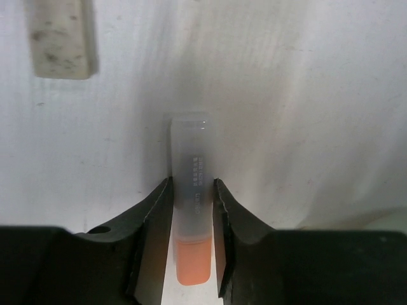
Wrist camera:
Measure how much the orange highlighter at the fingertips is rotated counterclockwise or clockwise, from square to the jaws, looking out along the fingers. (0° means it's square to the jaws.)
clockwise by 1°
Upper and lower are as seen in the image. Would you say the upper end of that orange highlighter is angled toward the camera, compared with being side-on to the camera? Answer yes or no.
yes
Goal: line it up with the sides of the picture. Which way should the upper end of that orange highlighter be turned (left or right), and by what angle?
0°
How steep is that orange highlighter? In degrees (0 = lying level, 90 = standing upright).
8°
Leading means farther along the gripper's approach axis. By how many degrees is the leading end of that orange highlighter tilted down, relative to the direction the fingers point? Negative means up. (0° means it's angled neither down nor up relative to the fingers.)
-59
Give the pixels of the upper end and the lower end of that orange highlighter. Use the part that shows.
<192, 112> and <191, 285>
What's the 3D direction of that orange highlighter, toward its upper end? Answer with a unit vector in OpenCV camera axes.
x=0.02, y=-0.94, z=-0.33
